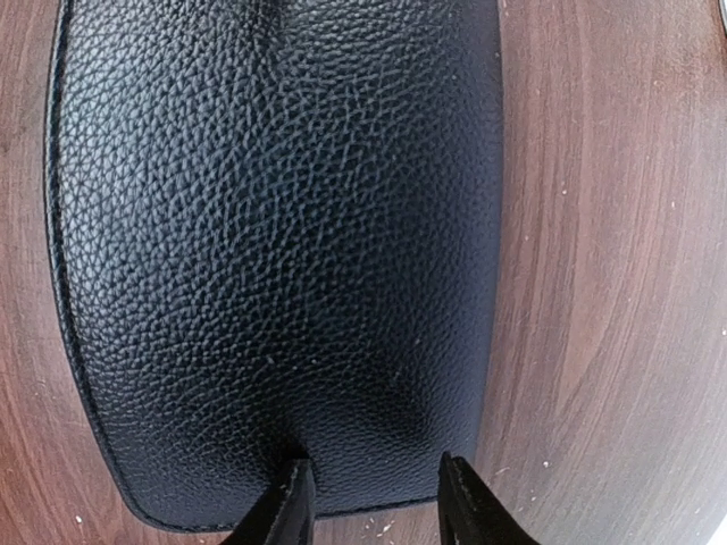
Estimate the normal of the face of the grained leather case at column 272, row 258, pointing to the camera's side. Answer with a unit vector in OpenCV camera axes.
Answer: (0.21, 0.21, -0.96)
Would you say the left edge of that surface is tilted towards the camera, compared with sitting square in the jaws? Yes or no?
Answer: yes
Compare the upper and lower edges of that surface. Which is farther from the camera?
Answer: the lower edge
